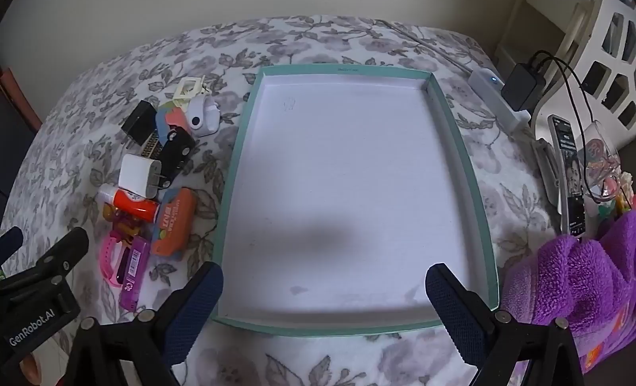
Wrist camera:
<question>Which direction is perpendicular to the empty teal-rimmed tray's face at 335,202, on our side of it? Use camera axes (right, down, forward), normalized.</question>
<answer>x=-0.03, y=-0.46, z=-0.89</answer>
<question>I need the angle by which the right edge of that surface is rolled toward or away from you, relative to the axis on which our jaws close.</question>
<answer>Toward by 1°</answer>
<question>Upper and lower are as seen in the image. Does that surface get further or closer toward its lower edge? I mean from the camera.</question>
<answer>Closer</answer>
